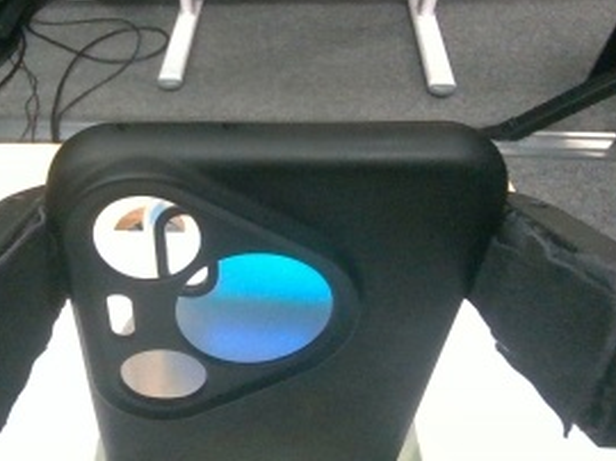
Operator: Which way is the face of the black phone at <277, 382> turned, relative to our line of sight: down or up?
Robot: Down.
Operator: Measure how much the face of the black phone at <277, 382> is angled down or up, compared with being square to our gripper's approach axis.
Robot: Down by 8°.
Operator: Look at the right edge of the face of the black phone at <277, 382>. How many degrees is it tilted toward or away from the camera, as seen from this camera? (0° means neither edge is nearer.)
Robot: Away by 8°.
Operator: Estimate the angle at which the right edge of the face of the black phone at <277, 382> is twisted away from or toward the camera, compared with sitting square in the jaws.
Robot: 0°.
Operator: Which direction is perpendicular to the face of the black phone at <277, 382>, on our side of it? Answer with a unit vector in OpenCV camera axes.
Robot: (0.16, 0.51, -0.85)
